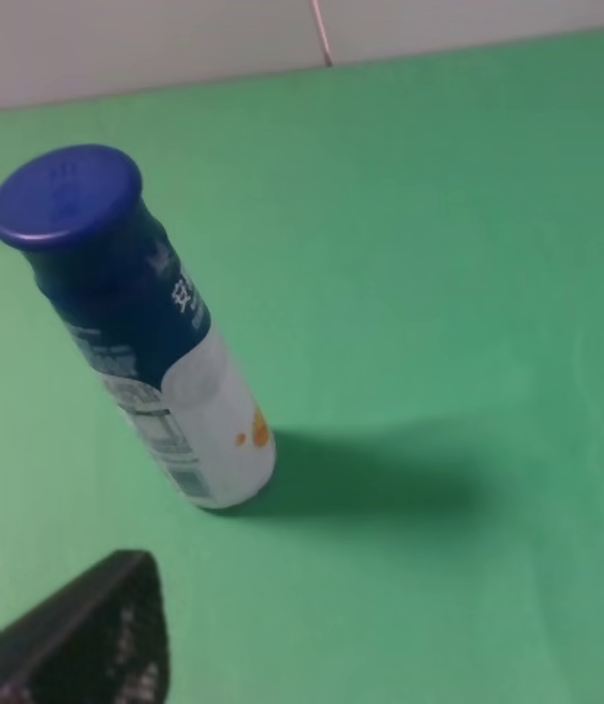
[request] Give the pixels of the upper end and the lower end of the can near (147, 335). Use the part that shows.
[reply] (36, 158) and (249, 497)
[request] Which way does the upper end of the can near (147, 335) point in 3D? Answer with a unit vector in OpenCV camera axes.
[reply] [-0.24, -0.60, -0.77]
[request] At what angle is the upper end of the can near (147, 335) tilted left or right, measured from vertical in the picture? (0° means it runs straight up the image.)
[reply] 32 degrees left
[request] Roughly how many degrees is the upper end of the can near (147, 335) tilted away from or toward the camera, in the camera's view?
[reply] 48 degrees toward
